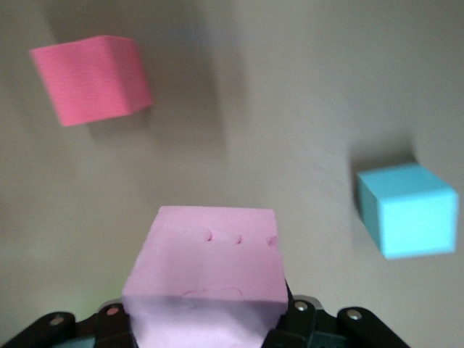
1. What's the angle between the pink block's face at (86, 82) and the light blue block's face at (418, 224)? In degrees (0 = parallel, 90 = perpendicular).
5°
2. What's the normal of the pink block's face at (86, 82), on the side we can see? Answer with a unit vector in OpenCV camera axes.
x=-0.04, y=0.36, z=-0.93
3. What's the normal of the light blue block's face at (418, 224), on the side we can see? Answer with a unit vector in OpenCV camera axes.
x=-0.12, y=0.39, z=-0.91
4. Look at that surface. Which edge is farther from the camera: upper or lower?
The lower edge
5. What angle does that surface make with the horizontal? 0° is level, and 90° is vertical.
1°
